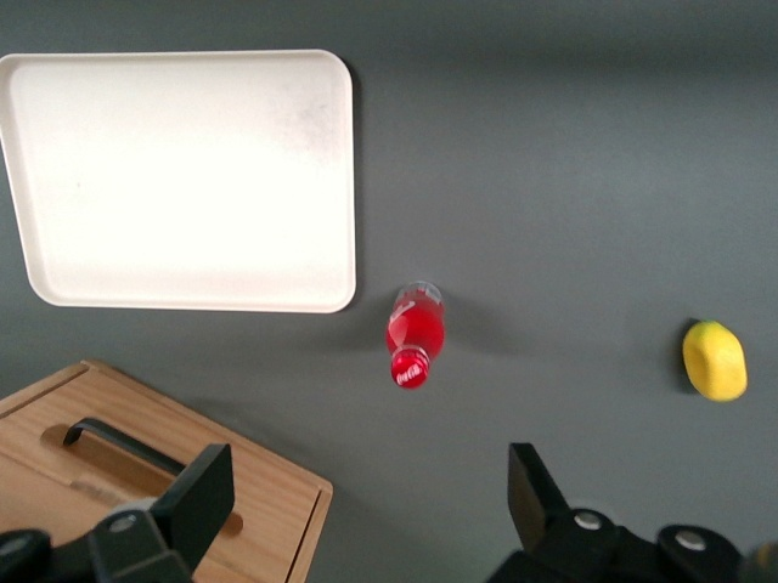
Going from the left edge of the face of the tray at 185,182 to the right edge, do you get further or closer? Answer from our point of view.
Closer.
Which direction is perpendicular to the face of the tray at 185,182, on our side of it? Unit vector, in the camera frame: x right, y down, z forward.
(-0.09, 0.23, -0.97)
